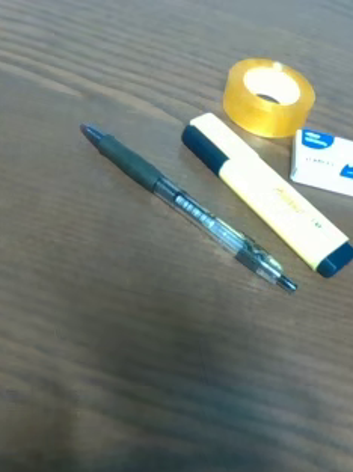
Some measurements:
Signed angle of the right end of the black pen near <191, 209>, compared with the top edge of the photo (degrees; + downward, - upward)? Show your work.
Ends: right <295, 289>; left <81, 126>
Result: 37
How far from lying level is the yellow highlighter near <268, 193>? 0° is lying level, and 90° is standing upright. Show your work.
Ends: right <344, 266>; left <191, 120>
Axis, left to right (right, down, forward): [0.64, 0.68, -0.35]
Up: [0.16, -0.59, -0.79]
Result: 1 degree
